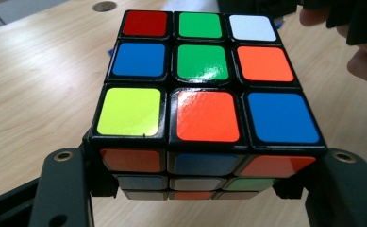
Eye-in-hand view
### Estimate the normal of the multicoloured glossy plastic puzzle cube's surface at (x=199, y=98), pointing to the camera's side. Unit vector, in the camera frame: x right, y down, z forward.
[0.09, -0.49, -0.86]

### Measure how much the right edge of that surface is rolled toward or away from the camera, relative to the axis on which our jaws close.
Away by 1°

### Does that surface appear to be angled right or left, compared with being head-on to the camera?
Right

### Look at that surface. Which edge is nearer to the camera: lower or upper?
Lower

